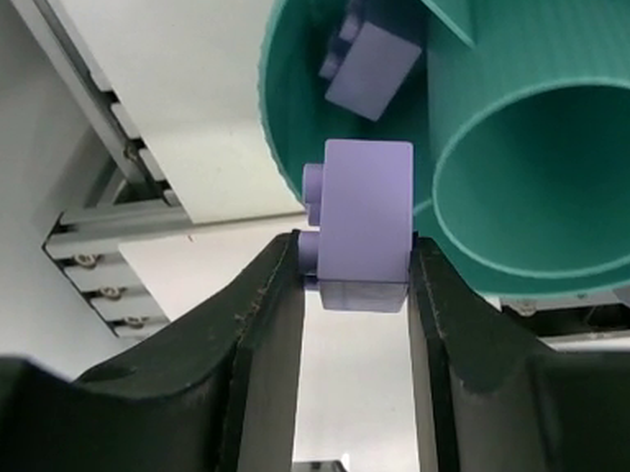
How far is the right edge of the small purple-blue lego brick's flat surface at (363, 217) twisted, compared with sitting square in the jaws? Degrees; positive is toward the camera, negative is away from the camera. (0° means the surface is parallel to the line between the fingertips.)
-3
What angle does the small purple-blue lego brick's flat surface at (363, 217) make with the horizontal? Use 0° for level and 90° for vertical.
58°
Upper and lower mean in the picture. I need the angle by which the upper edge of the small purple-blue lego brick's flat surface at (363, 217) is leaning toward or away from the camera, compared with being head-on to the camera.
Away from the camera by 12°
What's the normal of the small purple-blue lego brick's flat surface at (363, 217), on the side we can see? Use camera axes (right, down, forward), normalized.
(-0.06, -0.17, -0.98)
